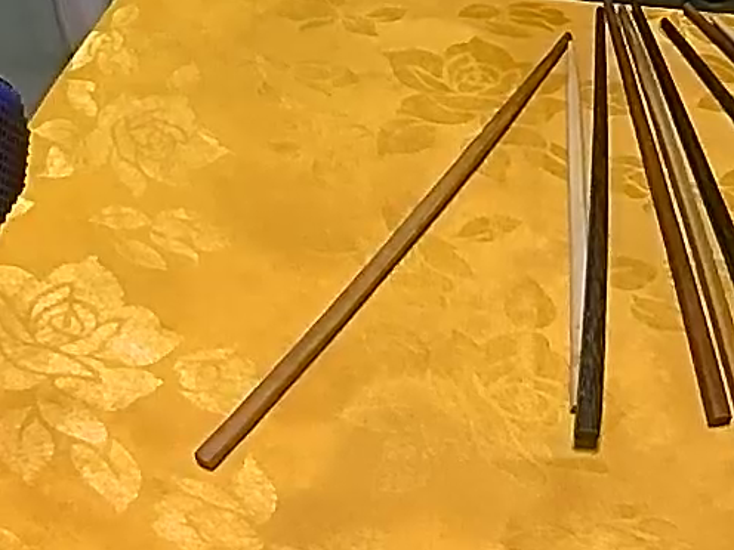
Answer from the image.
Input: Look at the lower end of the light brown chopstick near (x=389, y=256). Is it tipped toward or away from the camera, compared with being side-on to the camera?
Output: toward
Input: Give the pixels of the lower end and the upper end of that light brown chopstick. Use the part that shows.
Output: (x=197, y=463) and (x=568, y=34)
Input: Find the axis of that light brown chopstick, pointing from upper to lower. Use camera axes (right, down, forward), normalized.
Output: x=-0.55, y=0.65, z=-0.52
